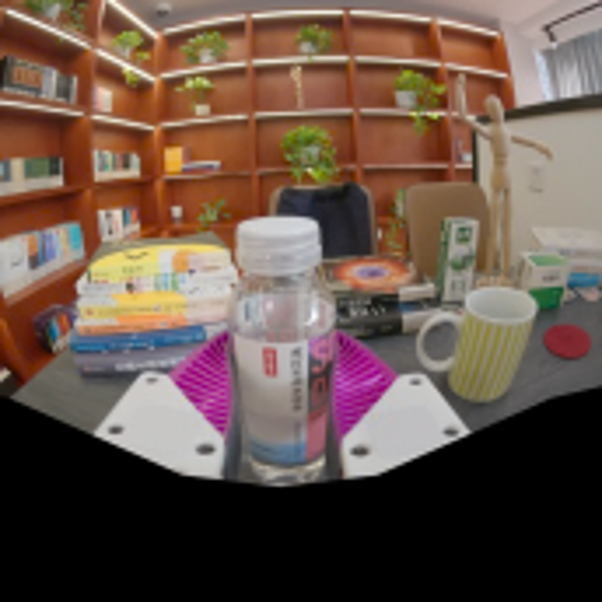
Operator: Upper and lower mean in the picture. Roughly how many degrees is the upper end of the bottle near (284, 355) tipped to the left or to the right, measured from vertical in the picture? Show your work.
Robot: Ends: upper (285, 218); lower (283, 484)
Result: 0 degrees
